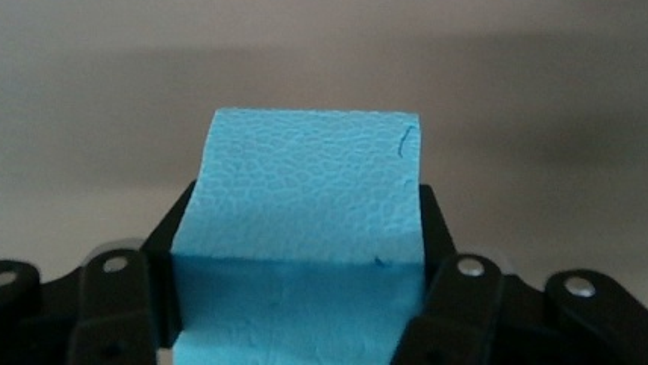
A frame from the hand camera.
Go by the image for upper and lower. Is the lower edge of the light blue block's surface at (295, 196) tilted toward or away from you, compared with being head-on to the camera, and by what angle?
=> toward by 44°
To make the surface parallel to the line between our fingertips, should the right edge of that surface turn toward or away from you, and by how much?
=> turn it toward me by 2°
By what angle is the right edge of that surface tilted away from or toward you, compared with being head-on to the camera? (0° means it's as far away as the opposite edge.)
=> toward by 3°
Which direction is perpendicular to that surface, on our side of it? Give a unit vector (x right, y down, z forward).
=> x=-0.01, y=-0.71, z=-0.71
